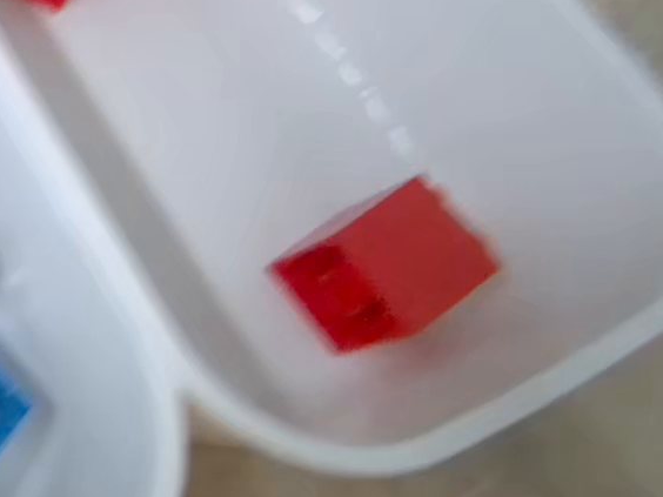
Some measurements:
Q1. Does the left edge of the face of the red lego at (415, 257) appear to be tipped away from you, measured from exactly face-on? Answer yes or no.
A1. No

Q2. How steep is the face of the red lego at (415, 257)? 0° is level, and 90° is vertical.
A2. 2°

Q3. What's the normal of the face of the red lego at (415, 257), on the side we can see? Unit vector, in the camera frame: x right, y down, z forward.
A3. x=0.54, y=-0.33, z=-0.78

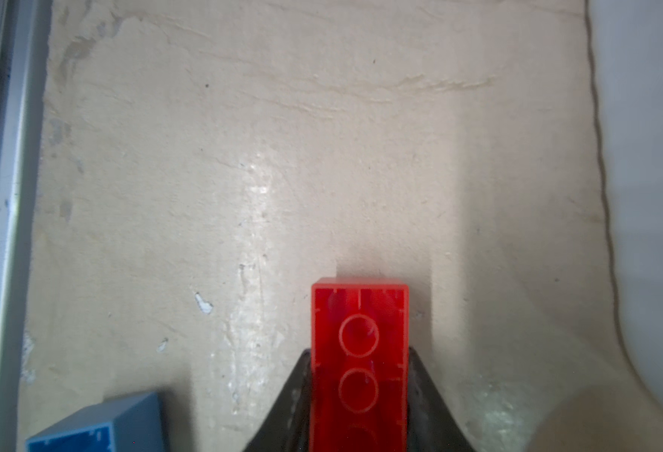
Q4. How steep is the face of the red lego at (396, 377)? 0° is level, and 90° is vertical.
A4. 3°

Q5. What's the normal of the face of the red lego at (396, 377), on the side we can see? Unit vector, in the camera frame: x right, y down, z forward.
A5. x=-0.11, y=-0.13, z=-0.99

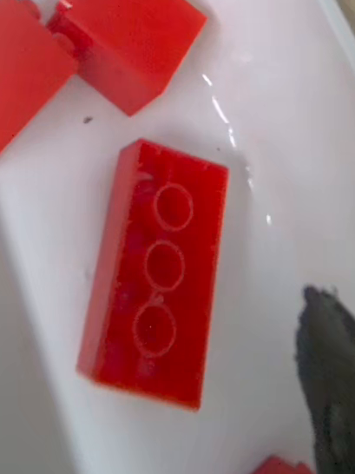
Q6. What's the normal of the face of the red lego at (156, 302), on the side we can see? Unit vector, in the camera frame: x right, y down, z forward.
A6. x=0.32, y=-0.09, z=-0.94

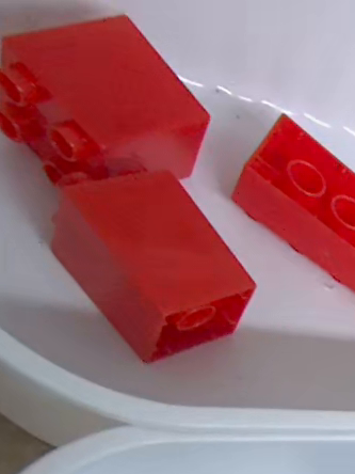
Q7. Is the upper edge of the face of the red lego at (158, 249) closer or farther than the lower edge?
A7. Farther

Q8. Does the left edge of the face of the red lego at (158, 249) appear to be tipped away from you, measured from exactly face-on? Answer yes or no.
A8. No

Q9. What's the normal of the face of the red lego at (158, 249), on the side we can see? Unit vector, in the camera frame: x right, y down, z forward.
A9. x=0.22, y=-0.52, z=-0.83

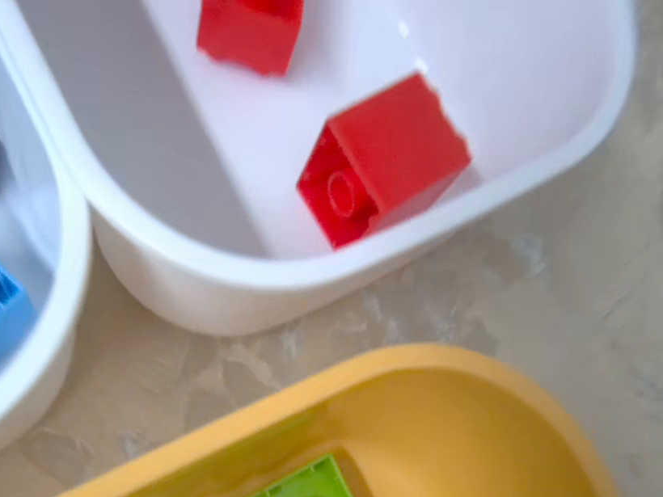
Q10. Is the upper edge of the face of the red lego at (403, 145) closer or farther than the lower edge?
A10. Farther

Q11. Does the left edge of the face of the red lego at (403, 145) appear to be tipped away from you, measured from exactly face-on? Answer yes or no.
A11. No

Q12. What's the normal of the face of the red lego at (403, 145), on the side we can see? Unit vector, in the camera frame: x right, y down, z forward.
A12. x=0.32, y=-0.47, z=-0.82

